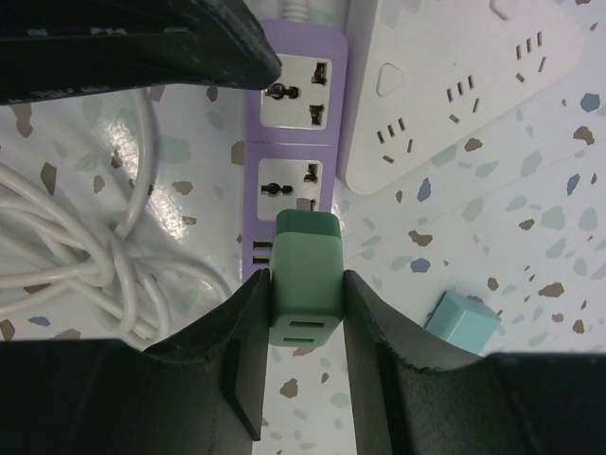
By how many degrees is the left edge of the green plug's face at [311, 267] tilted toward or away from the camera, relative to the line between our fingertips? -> toward the camera by 10 degrees
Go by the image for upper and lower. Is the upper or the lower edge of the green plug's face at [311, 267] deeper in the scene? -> the upper edge
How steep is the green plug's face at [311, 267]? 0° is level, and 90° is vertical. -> 54 degrees
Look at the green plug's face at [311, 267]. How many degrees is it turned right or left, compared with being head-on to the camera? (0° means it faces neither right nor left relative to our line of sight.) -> right by 11 degrees
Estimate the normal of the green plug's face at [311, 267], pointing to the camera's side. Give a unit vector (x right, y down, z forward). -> x=0.16, y=-0.54, z=-0.83
